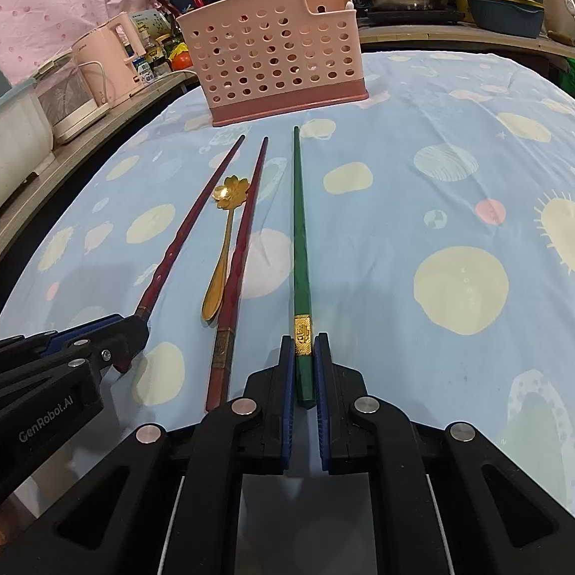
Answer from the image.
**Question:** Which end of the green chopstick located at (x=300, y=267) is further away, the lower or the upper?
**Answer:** upper

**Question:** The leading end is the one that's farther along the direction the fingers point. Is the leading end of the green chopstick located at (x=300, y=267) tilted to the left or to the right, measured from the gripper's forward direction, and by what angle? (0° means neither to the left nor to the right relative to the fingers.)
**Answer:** left by 3 deg

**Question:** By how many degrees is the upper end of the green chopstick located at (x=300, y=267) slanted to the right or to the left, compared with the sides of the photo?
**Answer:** left by 2 deg

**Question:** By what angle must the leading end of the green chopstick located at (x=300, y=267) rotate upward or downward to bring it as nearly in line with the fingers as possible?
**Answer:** turn it down by 34 deg

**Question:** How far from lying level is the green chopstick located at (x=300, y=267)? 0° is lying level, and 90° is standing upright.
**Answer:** 1 deg

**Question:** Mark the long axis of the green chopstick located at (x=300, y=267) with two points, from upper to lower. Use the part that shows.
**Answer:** (x=296, y=126) and (x=306, y=408)

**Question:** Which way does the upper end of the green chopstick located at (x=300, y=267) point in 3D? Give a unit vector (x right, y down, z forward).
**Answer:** [0.00, -0.78, 0.62]

